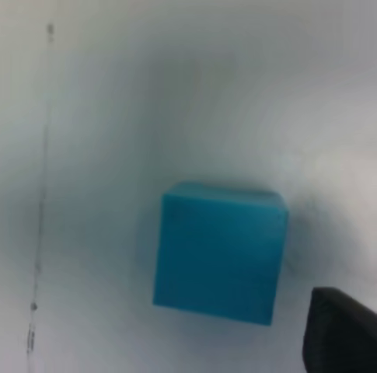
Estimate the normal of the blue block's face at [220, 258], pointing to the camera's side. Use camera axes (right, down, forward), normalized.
[-0.16, 0.10, -0.98]
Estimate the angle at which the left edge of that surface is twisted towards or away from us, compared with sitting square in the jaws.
16 degrees away from us.
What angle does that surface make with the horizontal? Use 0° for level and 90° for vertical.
5 degrees.
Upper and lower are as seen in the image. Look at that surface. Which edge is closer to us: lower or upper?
The upper edge.
